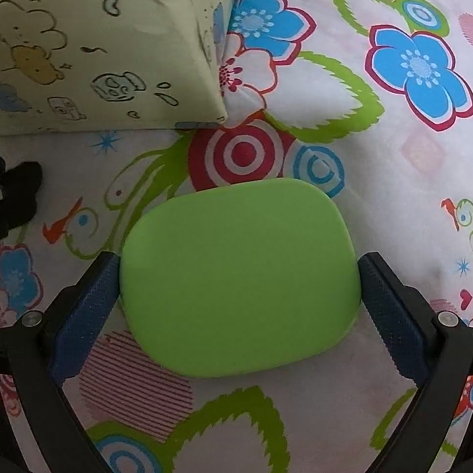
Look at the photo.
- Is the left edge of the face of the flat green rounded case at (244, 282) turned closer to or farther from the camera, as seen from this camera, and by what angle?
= 0 degrees.
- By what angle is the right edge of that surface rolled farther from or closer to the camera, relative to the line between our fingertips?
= 1 degree closer to the camera.
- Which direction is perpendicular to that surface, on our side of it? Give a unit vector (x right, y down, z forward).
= (-0.02, -0.22, -0.97)
